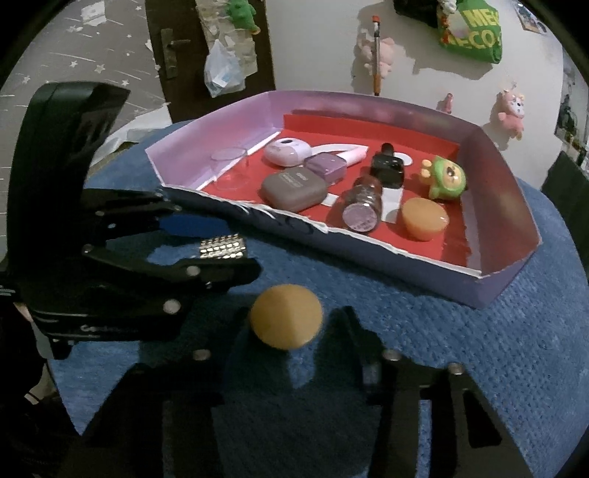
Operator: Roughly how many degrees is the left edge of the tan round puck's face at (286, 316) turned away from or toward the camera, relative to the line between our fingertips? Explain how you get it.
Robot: Normal (right, down, forward): (-0.11, -0.66, -0.75)
Line between the fingertips: (1.00, 0.00, 0.00)
Result: Away by 6°
